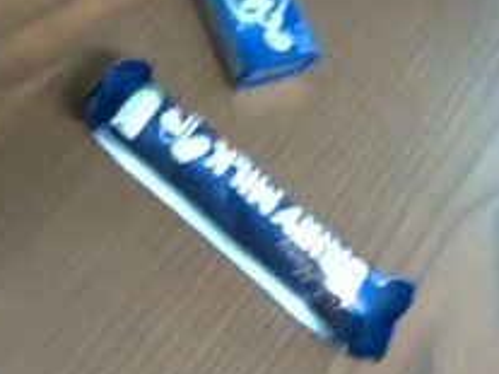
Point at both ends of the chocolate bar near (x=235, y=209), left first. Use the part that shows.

(x=94, y=87) and (x=391, y=343)

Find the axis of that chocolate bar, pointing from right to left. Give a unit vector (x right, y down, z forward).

x=-0.76, y=-0.63, z=-0.17

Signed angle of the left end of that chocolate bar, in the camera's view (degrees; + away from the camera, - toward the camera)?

-11

